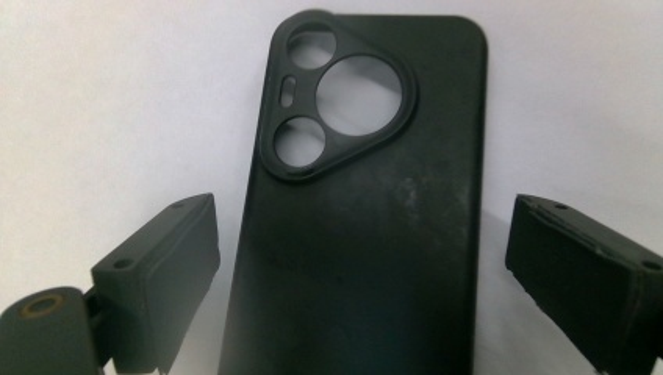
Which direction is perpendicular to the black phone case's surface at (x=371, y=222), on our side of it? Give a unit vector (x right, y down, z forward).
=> [-0.13, -0.16, -0.98]
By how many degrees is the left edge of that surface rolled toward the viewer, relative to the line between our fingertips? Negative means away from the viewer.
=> -8
